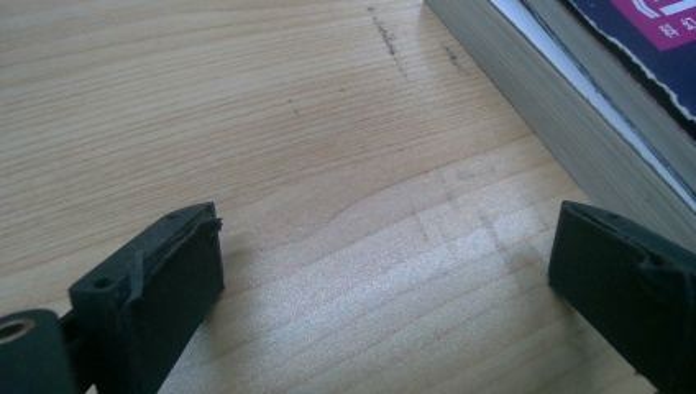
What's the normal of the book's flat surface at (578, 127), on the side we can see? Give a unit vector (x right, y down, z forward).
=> (-0.92, 0.34, -0.22)
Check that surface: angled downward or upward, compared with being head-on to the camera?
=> down
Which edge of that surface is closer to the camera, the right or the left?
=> right
